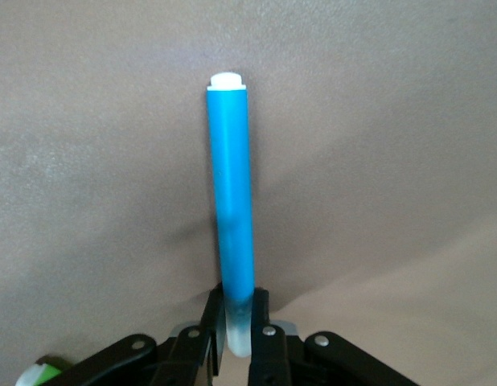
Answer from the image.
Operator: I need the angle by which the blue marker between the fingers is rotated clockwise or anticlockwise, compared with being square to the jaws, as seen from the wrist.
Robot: anticlockwise by 1°
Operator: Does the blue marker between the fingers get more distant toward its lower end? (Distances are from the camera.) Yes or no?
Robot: yes
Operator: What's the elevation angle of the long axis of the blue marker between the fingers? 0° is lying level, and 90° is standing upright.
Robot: 2°
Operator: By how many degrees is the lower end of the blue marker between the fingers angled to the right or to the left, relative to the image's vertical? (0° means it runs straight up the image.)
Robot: right by 3°
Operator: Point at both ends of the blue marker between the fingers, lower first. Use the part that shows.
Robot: x=241, y=357 and x=226, y=72
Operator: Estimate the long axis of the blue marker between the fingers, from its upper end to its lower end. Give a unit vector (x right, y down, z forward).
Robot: [0.03, 0.94, 0.34]
